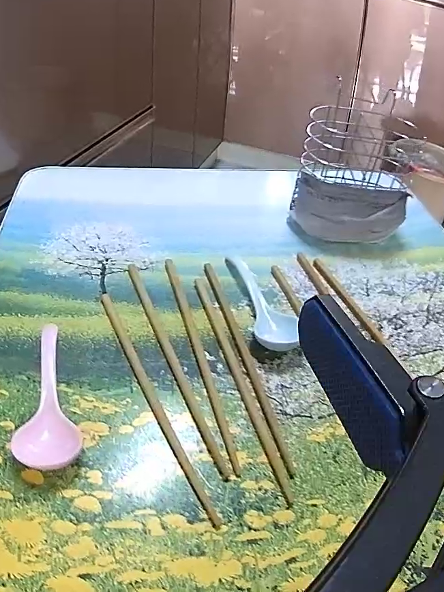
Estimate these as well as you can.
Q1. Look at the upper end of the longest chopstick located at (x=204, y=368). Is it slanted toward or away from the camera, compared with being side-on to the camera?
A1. away

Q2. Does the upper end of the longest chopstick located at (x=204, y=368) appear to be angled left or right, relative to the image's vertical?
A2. left

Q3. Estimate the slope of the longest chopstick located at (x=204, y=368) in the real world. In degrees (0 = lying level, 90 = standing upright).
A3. 0°

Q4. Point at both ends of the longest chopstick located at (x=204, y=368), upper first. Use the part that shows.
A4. (x=167, y=259) and (x=239, y=475)

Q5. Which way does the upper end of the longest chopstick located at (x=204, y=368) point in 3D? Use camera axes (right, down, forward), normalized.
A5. [-0.32, -0.71, 0.62]

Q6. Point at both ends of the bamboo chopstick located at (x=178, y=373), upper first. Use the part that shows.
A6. (x=129, y=265) and (x=227, y=479)

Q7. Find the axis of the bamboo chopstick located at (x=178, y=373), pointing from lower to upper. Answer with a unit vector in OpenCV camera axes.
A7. [-0.44, -0.69, 0.57]

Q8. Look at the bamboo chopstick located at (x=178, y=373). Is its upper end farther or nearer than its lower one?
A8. farther

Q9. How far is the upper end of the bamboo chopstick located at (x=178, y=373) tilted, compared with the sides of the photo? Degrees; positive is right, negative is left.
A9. -25

